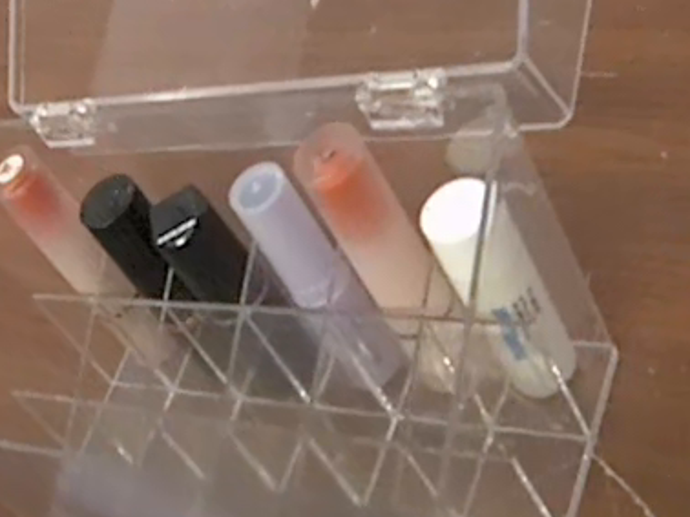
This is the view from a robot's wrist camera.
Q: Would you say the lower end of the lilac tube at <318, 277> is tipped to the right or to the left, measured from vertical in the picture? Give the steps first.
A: Ends: lower <393, 387>; upper <244, 170>
Result: right
